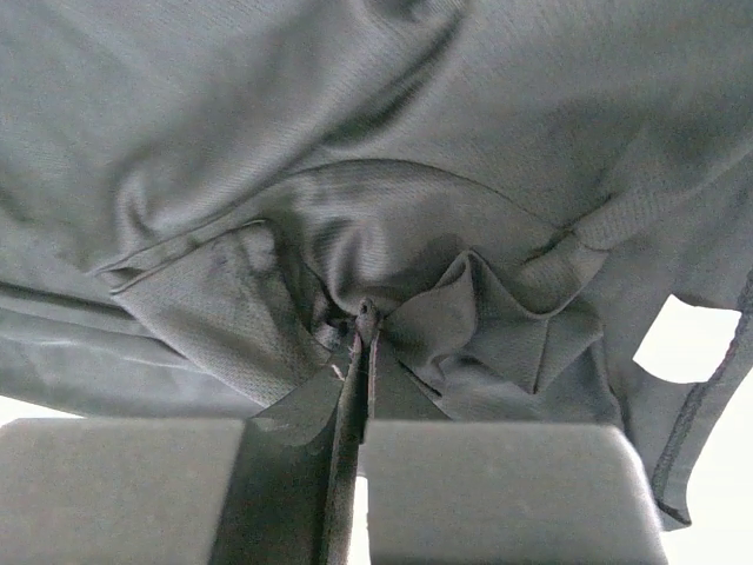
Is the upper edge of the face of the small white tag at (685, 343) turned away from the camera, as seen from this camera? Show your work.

Normal (right, down, forward): x=-0.26, y=0.57, z=-0.78
Result: no

